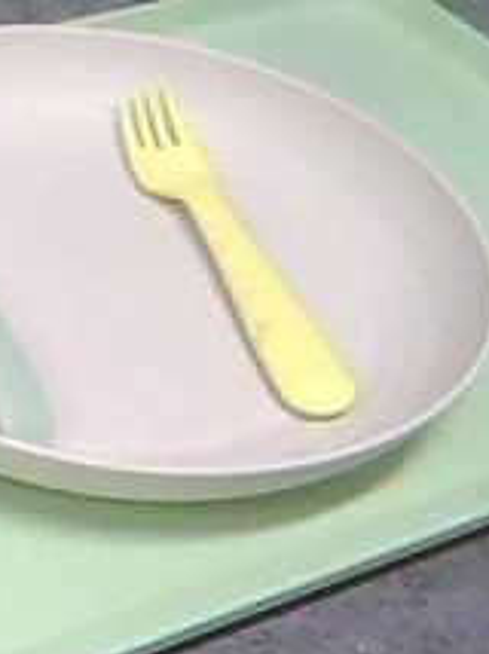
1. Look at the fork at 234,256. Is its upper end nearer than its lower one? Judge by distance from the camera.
No.
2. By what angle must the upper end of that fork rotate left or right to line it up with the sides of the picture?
Turn it 32 degrees right.
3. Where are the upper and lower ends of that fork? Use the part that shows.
132,95 and 336,415
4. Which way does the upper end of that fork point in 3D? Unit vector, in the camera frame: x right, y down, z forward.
[-0.38, -0.61, 0.70]
